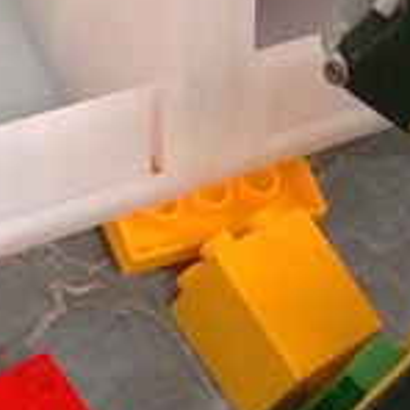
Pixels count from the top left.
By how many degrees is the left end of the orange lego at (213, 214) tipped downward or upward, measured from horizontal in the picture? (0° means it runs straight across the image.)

22° downward

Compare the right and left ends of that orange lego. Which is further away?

the right end

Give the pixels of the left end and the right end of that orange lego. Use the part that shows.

(113, 255) and (317, 171)

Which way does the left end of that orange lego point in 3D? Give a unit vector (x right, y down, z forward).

x=-0.84, y=0.31, z=-0.43

